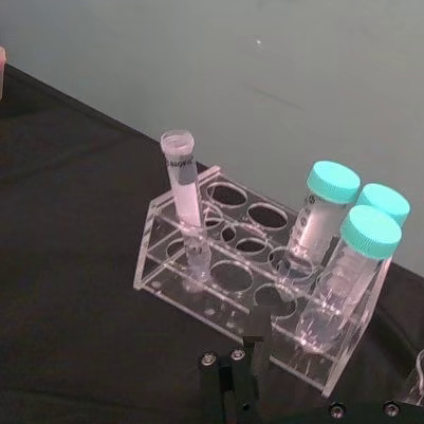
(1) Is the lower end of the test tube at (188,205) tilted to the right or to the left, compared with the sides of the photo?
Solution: Right.
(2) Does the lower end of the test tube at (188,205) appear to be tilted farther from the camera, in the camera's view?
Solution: Yes.
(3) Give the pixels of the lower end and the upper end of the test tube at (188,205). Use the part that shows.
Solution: (202,281) and (175,130)
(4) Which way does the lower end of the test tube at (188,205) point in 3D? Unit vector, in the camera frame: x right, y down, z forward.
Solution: [0.13, 0.83, 0.54]
